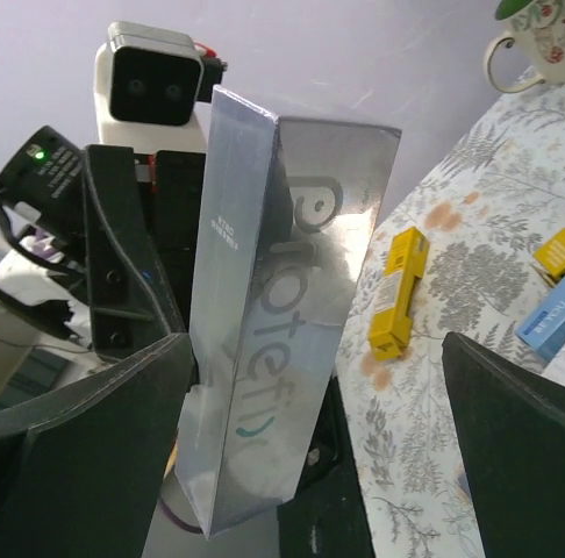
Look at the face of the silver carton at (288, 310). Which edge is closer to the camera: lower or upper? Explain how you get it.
Normal (right, down, forward): x=0.35, y=0.51, z=-0.79
Result: the upper edge
